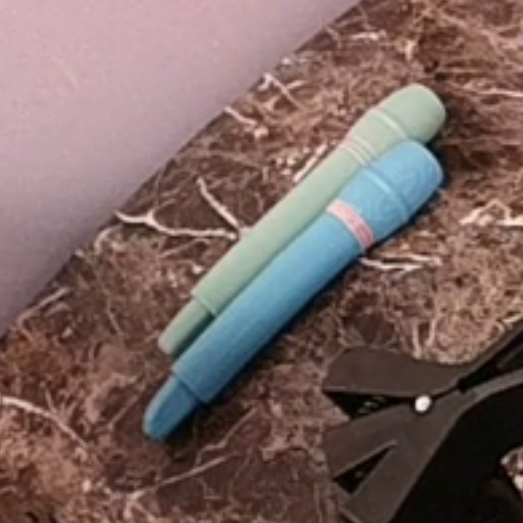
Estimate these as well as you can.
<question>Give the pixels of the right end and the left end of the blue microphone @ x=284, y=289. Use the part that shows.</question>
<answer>x=433, y=156 and x=146, y=433</answer>
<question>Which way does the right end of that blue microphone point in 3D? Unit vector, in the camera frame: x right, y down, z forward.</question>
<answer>(0.72, -0.68, 0.13)</answer>
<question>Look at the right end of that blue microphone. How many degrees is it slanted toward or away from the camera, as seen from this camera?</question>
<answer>away from the camera by 8 deg</answer>
